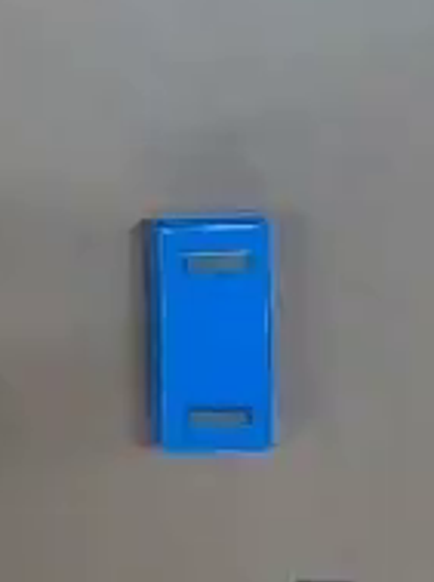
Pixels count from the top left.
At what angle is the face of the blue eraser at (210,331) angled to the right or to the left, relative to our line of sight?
Right by 5°

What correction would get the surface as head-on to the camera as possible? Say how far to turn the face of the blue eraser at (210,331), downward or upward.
Turn it up by 13°

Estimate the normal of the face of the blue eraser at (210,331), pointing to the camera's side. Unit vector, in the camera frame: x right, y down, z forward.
(0.08, 0.19, -0.98)

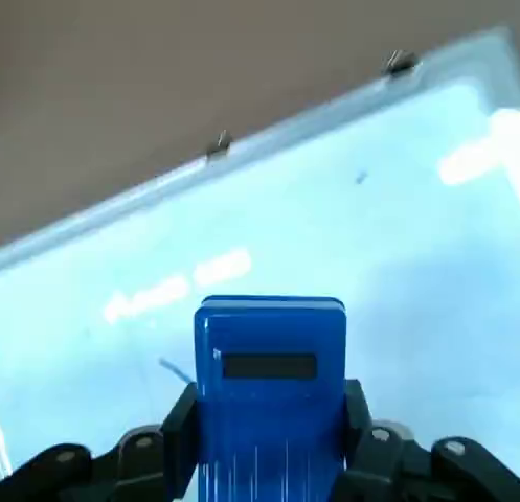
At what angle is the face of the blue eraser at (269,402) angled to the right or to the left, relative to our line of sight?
Left by 2°

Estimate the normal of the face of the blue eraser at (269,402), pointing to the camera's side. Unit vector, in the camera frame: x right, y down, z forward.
(-0.05, 0.04, -1.00)

